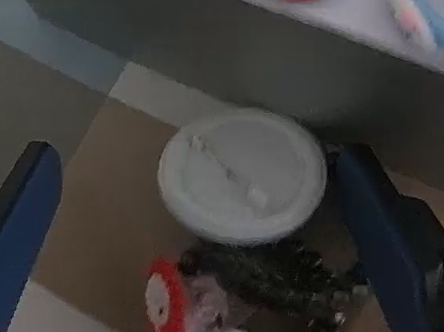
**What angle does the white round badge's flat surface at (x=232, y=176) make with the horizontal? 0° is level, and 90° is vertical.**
23°.

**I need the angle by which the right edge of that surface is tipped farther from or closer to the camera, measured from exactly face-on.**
Closer to the camera by 5°.

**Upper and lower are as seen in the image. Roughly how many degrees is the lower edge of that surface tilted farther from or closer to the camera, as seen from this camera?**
Closer to the camera by 34°.

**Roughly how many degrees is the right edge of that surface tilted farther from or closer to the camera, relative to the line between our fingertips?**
Closer to the camera by 7°.

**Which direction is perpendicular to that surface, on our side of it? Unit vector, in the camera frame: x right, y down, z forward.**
(-0.08, -0.58, -0.81)

